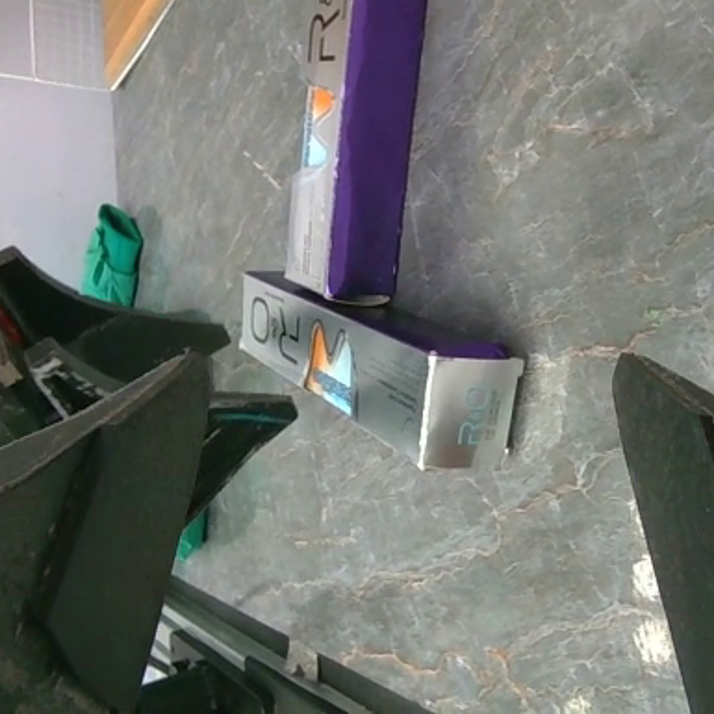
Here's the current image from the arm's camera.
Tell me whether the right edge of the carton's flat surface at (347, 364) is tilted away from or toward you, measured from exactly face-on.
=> Toward
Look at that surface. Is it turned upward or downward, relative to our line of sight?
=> Down
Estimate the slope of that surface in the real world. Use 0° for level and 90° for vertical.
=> 2°
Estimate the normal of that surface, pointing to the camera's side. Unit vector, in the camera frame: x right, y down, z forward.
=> [-0.86, 0.10, -0.51]
